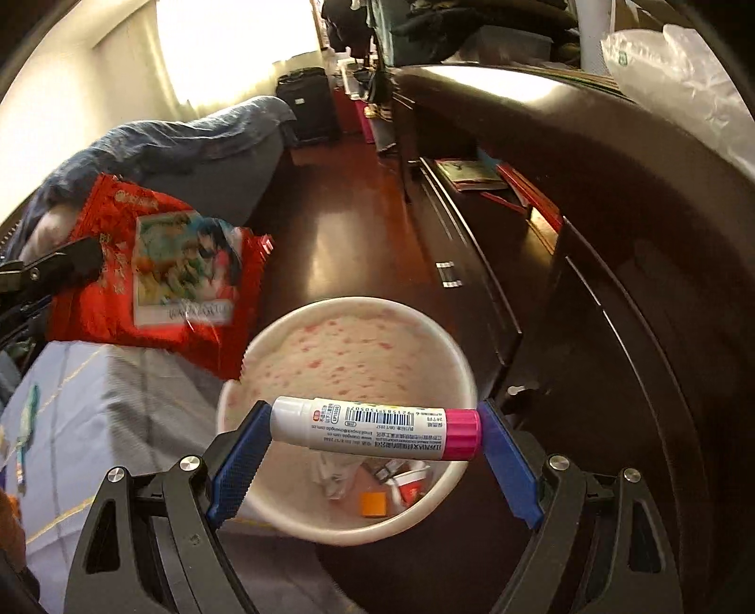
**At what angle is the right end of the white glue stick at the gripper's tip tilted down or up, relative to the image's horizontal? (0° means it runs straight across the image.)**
Down by 6°

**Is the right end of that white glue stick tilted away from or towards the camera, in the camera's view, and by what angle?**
Towards by 2°

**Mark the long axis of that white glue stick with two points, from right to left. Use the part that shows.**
column 482, row 438 and column 266, row 415

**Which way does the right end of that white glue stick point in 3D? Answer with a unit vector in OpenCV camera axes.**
(0.99, 0.09, -0.06)

